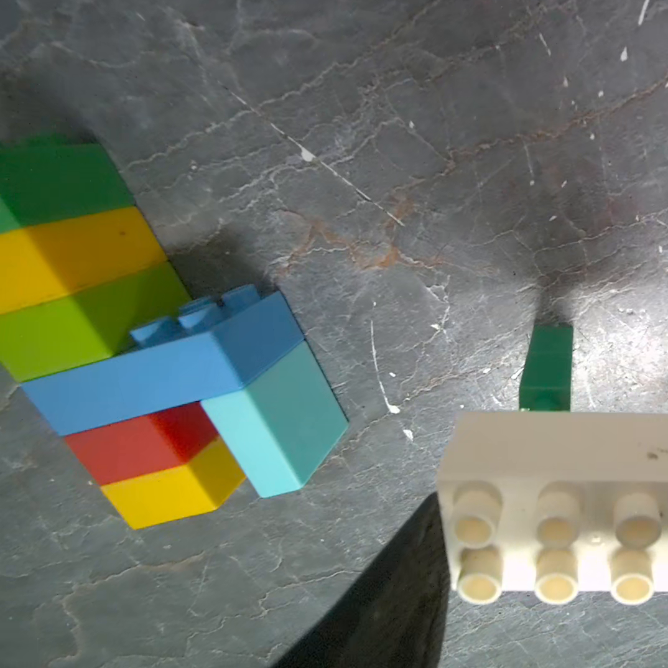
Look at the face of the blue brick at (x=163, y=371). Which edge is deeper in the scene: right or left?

Left

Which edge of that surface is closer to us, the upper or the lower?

Upper

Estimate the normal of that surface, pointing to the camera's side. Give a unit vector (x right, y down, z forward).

[-0.43, 0.45, -0.78]

